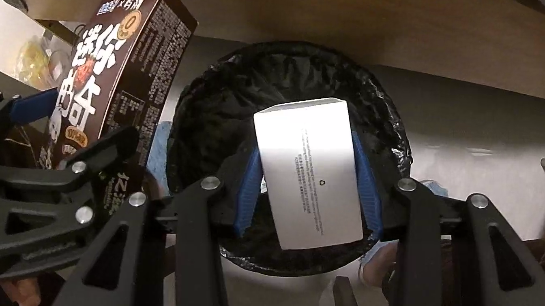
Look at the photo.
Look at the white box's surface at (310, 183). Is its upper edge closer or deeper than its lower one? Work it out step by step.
Normal (right, down, forward): (-0.17, 0.20, -0.96)
Result: Closer.
